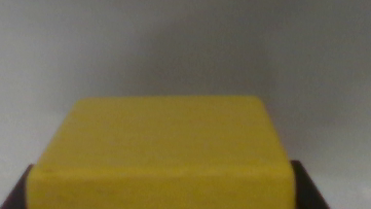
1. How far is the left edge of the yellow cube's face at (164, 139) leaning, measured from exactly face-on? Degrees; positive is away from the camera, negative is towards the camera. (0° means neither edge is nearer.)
2
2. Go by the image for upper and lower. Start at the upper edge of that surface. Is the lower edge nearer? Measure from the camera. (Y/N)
Y
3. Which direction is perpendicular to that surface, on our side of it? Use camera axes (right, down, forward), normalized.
[-0.01, -0.95, -0.30]
